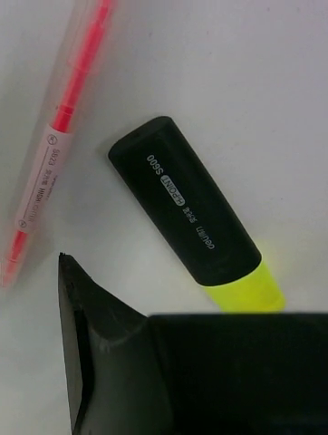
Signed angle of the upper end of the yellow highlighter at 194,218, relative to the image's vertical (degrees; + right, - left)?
-35
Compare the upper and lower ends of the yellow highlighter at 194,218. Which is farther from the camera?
lower
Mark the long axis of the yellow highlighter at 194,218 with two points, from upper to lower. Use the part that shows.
132,130 and 264,317
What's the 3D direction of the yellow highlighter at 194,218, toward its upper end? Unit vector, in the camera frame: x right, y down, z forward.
(-0.48, -0.68, -0.56)
